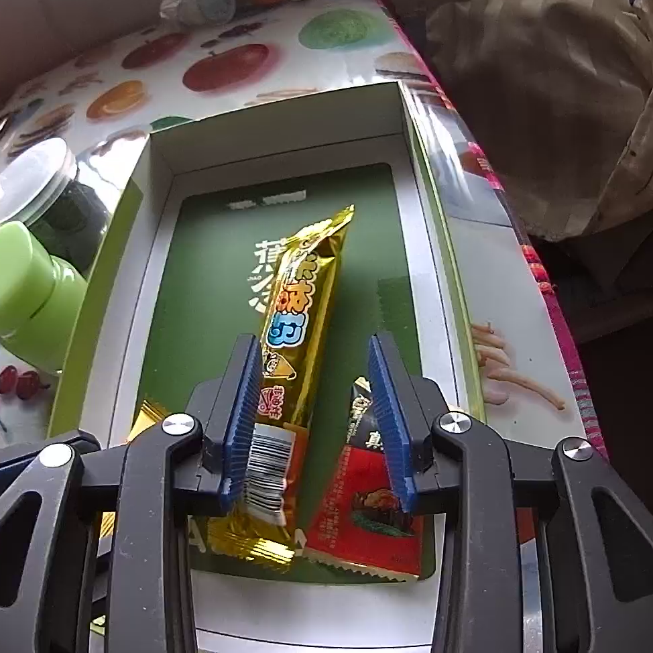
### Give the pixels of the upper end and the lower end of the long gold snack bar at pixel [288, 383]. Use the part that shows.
[319, 199] and [258, 564]

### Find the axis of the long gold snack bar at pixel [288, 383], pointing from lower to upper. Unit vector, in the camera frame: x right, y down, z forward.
(0.12, -0.90, 0.41)

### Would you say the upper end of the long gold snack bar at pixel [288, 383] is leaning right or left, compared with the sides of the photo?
Right.

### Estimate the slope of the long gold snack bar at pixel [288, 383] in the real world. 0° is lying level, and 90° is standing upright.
1 deg.

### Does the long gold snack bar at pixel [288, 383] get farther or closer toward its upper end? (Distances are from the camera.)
Farther.

